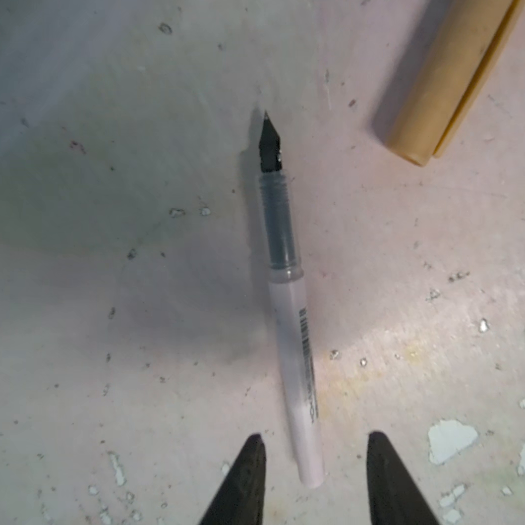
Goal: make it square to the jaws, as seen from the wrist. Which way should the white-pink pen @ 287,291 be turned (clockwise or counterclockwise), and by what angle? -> Turn it 6 deg clockwise.
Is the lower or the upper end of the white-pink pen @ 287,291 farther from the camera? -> The lower end.
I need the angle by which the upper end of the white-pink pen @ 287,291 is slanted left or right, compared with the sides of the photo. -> 7 deg left.
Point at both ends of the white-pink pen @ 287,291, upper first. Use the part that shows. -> 264,112 and 312,488
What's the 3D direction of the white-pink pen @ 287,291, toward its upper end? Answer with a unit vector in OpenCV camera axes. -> x=-0.15, y=-0.95, z=-0.27
